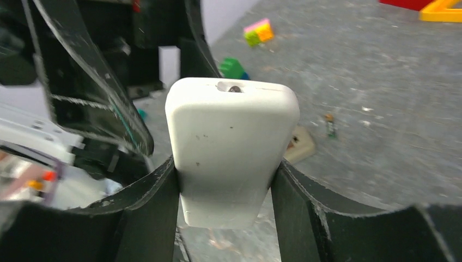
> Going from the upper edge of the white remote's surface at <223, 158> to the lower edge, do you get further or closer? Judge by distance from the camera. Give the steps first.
Normal (right, down, forward): x=-0.02, y=0.71, z=-0.71
Result: Further.
